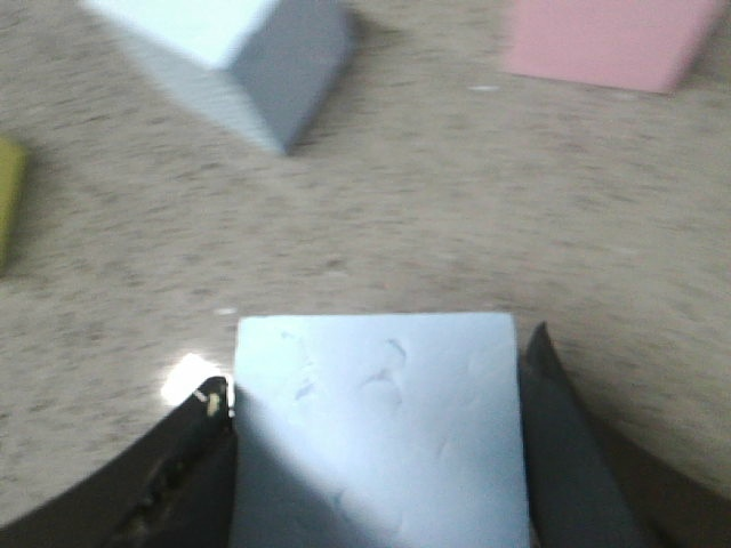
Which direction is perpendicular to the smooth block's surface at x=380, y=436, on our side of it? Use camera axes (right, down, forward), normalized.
[-0.02, -0.33, -0.94]
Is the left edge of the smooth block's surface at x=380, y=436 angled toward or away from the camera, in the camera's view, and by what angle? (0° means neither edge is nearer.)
0°
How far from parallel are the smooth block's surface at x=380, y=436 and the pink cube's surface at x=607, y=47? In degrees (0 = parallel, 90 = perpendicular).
85°
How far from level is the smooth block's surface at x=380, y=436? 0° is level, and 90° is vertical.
7°
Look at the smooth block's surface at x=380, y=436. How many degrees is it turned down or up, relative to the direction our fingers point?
41° up
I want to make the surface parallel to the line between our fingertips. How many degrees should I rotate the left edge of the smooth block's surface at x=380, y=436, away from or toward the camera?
0°
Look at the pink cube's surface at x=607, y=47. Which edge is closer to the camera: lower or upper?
upper
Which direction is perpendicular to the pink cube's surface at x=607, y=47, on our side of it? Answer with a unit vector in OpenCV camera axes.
[-0.25, 0.94, -0.24]
